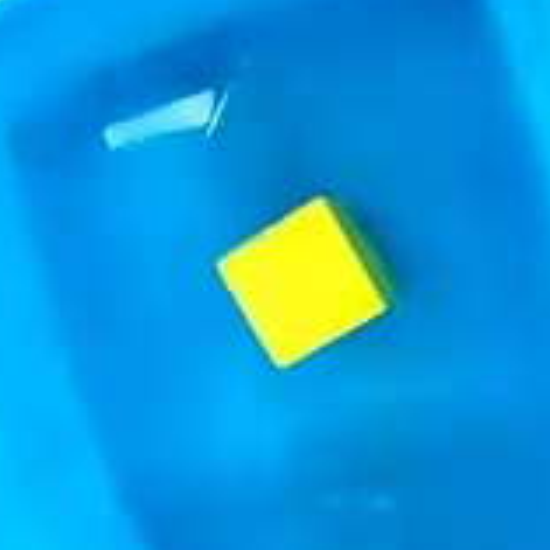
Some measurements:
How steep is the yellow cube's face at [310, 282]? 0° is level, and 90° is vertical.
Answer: 5°
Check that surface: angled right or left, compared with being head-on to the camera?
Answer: Left
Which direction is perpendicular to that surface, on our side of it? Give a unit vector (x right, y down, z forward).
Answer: x=-0.18, y=0.11, z=-0.98
